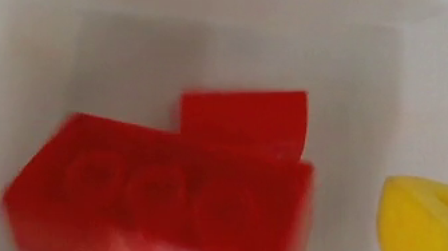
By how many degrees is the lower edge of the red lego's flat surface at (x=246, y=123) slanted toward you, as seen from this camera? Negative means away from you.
6
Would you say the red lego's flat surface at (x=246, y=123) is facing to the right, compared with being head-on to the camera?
Yes.
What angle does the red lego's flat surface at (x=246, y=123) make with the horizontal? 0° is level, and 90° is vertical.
6°.
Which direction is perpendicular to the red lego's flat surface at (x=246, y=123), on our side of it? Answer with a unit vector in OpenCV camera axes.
(0.15, -0.09, -0.98)
